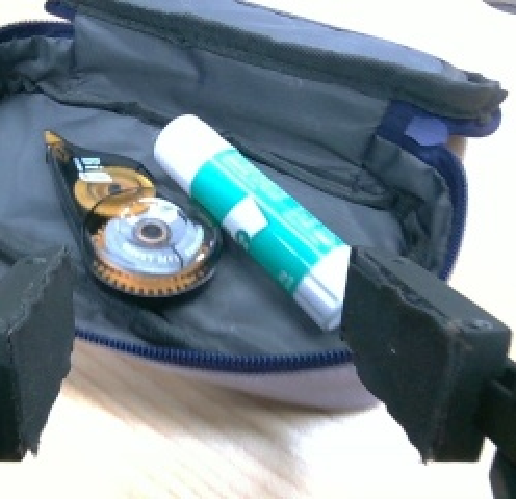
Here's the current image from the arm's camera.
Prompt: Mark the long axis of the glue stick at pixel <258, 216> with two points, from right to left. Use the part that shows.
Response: <355, 310> and <165, 127>

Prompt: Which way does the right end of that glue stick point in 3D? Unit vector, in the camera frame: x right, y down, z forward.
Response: (0.64, 0.67, -0.37)

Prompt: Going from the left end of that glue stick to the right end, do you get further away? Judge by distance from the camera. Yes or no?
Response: no

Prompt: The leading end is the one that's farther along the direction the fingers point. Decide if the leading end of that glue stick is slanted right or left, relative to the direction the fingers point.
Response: left

